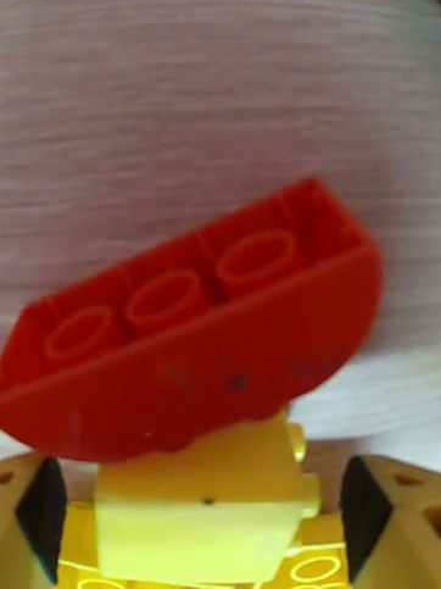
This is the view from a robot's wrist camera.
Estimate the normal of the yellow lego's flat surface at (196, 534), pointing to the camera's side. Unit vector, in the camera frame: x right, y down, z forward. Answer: (0.08, 0.45, -0.89)
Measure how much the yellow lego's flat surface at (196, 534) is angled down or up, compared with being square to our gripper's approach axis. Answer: 8° up
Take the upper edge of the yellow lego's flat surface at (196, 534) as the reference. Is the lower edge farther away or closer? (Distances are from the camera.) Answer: Farther away
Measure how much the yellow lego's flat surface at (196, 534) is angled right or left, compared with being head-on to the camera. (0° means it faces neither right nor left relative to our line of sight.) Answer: 4° right
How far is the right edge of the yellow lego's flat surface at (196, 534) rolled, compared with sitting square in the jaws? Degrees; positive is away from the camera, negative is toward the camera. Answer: 2
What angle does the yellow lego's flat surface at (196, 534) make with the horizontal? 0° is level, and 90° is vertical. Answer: 2°
